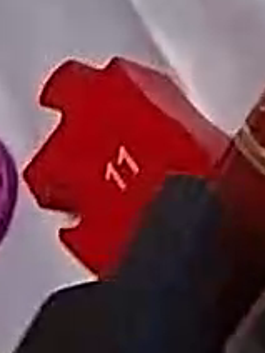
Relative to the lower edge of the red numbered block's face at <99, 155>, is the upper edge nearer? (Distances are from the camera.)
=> no
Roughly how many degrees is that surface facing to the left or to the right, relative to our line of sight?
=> 44° left
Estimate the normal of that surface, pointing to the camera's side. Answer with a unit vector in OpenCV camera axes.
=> (-0.67, -0.14, -0.73)
